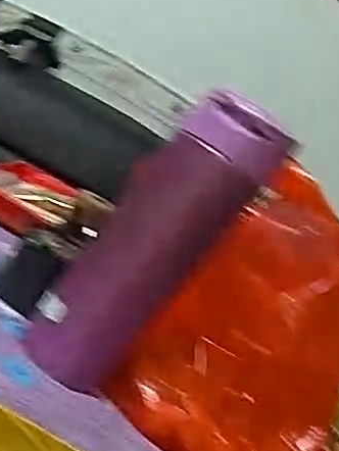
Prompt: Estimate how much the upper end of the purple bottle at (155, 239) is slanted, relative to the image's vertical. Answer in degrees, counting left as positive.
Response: -36

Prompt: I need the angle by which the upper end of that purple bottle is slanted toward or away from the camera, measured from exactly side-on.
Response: 2 degrees toward the camera

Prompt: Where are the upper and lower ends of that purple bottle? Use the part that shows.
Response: (256, 104) and (53, 379)

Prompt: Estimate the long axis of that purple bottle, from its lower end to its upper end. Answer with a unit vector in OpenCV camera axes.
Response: (0.59, -0.81, 0.00)

